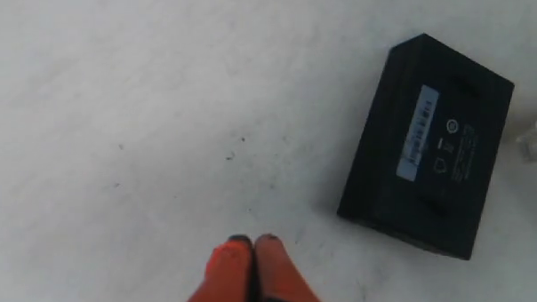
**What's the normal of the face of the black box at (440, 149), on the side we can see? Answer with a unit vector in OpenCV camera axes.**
(0.35, -0.04, -0.94)

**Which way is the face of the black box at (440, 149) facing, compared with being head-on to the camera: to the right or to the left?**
Right

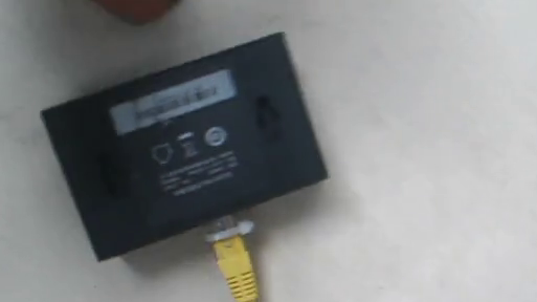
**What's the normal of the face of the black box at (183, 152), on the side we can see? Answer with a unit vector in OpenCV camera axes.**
(-0.04, -0.14, -0.99)

